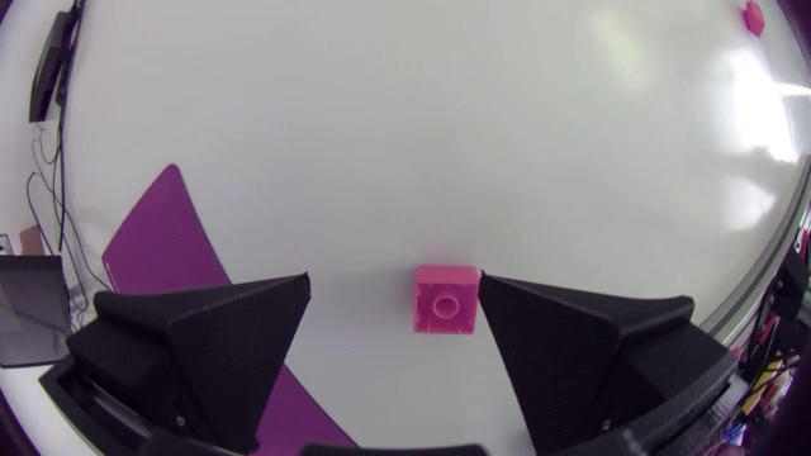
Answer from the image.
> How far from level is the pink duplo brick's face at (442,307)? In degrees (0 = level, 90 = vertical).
2°
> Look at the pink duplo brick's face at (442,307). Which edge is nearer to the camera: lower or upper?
upper
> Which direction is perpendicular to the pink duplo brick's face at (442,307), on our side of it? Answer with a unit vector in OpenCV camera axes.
x=-0.11, y=0.29, z=-0.95
